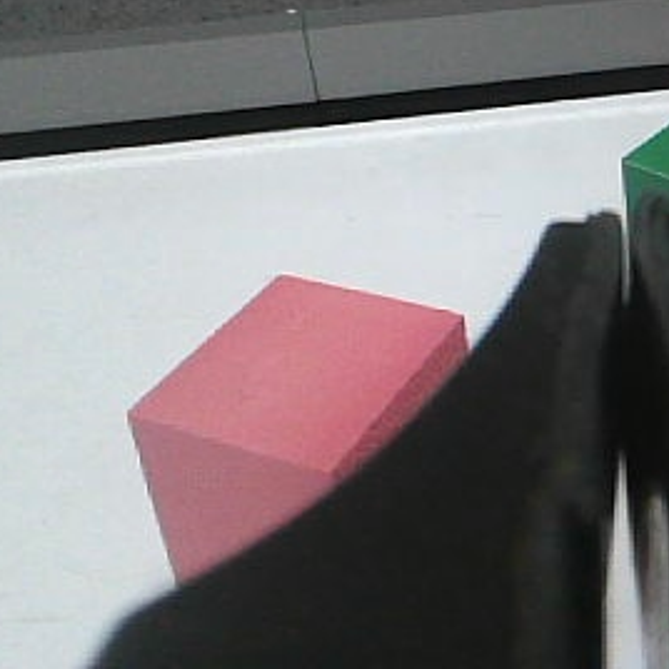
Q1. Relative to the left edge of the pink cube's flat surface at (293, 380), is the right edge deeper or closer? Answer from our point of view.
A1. closer

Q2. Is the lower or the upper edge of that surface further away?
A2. the upper edge

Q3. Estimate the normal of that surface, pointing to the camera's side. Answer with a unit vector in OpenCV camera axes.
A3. (-0.20, -0.78, -0.60)

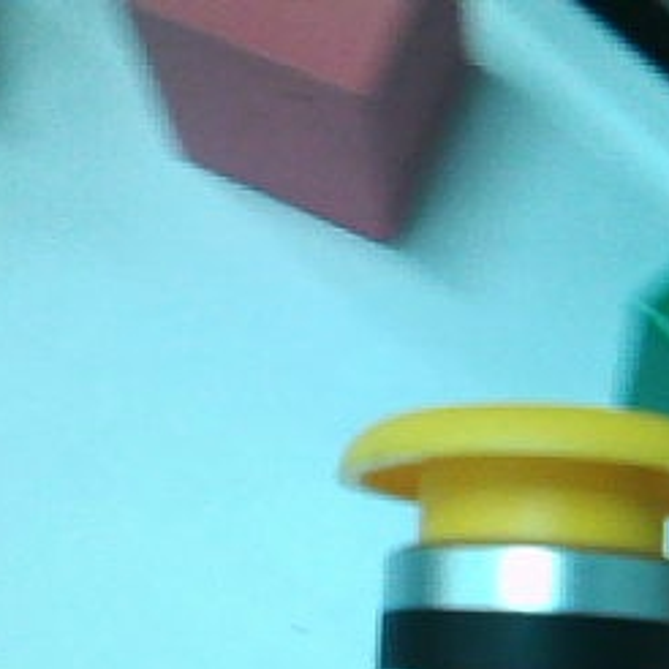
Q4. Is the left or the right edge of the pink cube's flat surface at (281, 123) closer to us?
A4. the right edge

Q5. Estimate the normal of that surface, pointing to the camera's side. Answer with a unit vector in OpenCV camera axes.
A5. (-0.44, 0.82, -0.38)

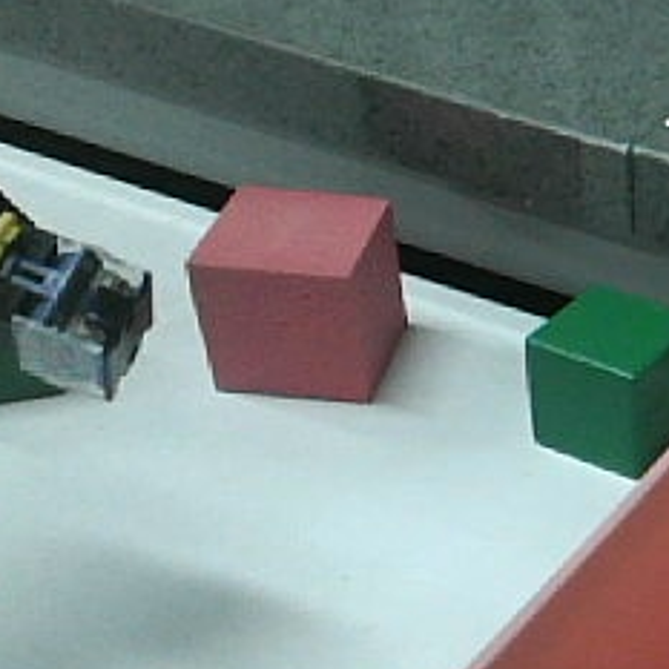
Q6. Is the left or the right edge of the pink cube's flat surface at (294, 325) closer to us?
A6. the right edge

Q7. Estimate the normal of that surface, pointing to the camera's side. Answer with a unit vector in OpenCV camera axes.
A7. (-0.29, 0.55, -0.78)

